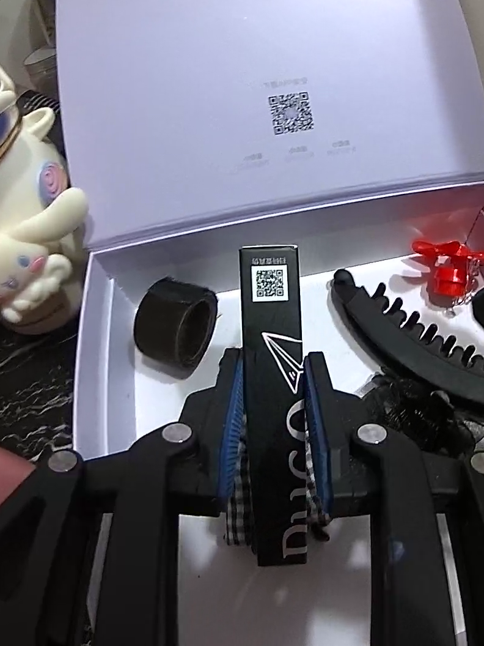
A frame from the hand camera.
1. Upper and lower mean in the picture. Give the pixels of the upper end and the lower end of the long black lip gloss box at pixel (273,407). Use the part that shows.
(269,246) and (277,565)
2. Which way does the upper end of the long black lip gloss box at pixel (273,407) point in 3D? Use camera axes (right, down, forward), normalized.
(-0.02, -1.00, 0.07)
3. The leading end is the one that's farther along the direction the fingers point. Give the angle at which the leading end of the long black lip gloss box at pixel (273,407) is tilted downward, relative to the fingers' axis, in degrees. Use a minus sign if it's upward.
-62
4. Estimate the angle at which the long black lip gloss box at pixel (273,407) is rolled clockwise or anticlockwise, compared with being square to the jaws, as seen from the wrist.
Anticlockwise by 2°
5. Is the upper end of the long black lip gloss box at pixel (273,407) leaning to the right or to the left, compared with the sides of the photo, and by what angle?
To the left by 2°
